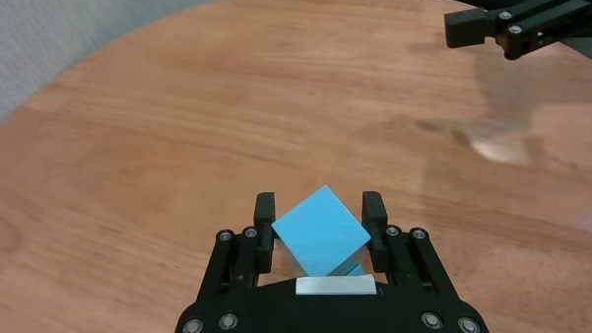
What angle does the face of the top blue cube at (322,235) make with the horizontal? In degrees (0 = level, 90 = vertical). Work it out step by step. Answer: Normal (right, down, forward): (-0.07, -0.53, -0.85)
Up: (-0.12, -0.49, -0.86)
Result: 4°
